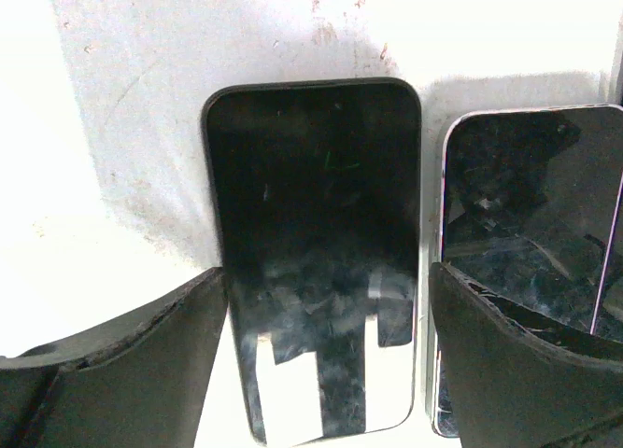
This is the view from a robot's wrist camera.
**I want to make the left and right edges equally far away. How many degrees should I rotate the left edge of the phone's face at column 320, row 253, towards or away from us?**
turn it away from us by 6°

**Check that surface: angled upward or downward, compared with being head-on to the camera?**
down

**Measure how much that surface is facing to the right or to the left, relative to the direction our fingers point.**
right by 8°

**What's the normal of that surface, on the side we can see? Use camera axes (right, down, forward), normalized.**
x=0.07, y=0.33, z=-0.94

